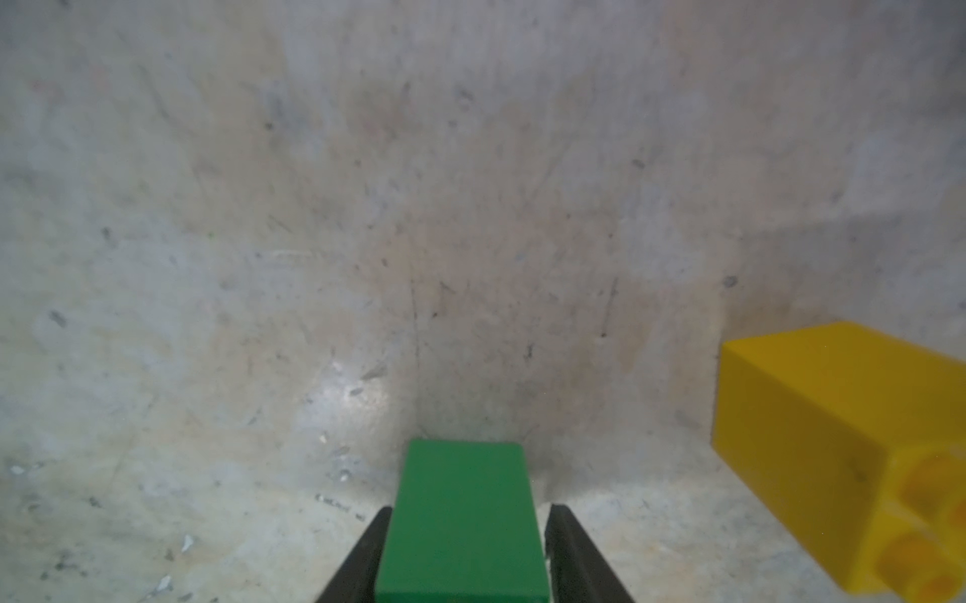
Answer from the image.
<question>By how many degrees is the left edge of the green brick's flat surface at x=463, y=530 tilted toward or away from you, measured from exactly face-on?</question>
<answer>4 degrees toward.</answer>
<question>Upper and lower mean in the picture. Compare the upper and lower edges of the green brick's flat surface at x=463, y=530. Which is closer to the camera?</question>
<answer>Lower.</answer>
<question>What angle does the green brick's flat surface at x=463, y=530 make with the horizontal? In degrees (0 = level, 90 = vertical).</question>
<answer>87 degrees.</answer>
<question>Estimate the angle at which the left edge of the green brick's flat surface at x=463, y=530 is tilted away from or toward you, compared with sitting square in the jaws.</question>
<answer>4 degrees toward.</answer>
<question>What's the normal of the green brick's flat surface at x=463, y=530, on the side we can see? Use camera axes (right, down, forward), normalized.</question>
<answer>(0.08, -0.93, -0.35)</answer>
